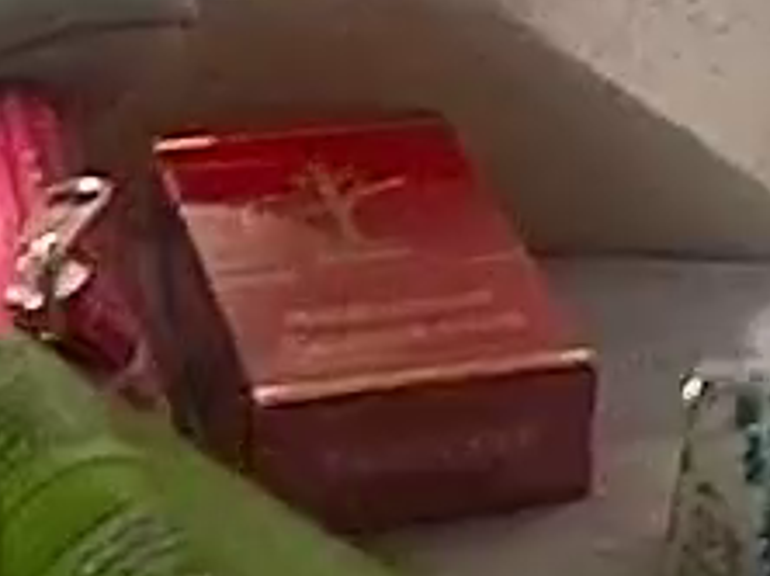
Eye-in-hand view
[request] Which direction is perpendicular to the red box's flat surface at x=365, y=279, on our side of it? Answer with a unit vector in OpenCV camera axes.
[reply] (0.03, -0.88, -0.48)
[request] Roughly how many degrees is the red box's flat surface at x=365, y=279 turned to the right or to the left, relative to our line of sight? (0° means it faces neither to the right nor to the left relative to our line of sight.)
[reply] to the right by 3 deg
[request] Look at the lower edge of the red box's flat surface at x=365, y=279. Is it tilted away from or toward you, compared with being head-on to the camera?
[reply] toward me
